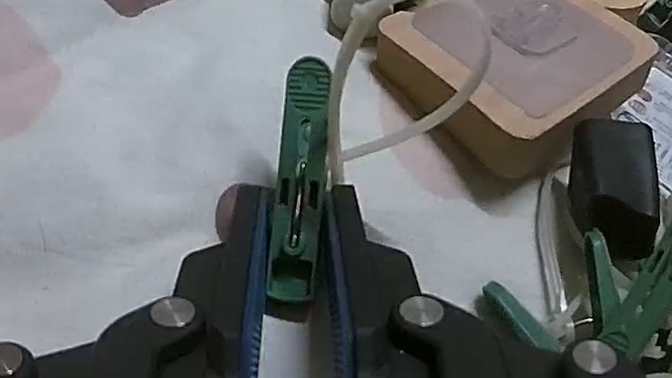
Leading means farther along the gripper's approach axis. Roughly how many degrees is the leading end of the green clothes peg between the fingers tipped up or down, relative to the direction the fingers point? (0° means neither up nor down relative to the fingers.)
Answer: Up by 47 deg
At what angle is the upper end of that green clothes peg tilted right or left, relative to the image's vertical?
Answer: Right by 4 deg
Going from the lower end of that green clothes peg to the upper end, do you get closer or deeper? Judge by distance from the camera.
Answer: Deeper
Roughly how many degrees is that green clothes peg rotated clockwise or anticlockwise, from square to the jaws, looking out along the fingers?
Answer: Clockwise by 6 deg
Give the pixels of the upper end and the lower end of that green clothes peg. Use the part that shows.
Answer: x=308, y=56 and x=288, y=316
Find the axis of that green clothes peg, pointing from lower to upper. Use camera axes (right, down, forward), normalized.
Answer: x=0.05, y=-0.96, z=0.27
